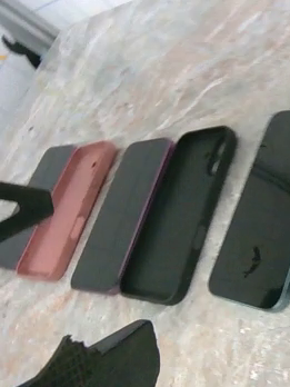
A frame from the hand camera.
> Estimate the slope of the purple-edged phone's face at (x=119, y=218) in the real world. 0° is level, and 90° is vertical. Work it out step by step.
Normal (right, down, forward): x=-0.78, y=-0.40, z=-0.48
Up: x=-0.76, y=-0.42, z=-0.49
Result: 2°
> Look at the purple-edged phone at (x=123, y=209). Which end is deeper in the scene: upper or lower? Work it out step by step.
Ends: lower (x=89, y=292); upper (x=156, y=133)
Axis, upper to lower (right, down, forward): x=-0.34, y=0.92, z=-0.21
Result: the upper end
